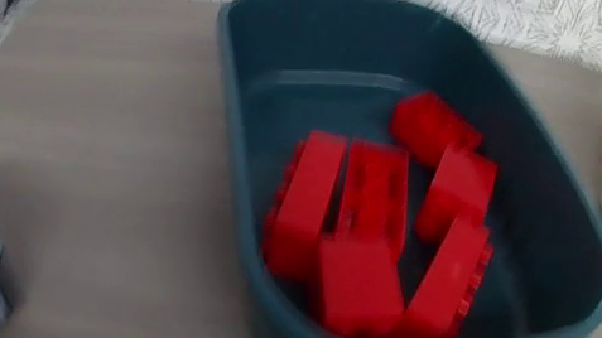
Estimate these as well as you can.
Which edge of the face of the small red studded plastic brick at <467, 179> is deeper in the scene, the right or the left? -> right
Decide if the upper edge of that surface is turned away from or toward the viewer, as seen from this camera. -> away
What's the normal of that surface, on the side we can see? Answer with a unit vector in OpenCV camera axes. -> x=0.16, y=-0.71, z=-0.69
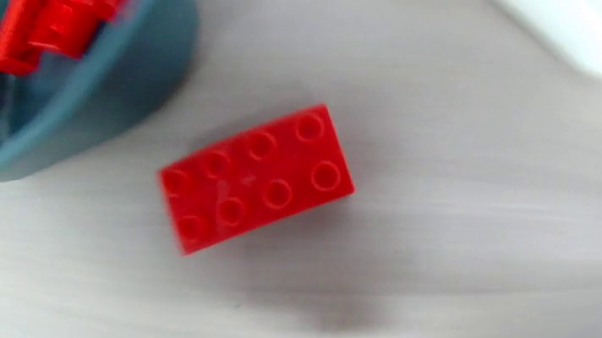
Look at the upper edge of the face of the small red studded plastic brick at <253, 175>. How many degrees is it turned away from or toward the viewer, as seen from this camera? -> 2° away
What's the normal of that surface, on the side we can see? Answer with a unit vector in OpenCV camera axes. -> x=0.00, y=-0.05, z=-1.00
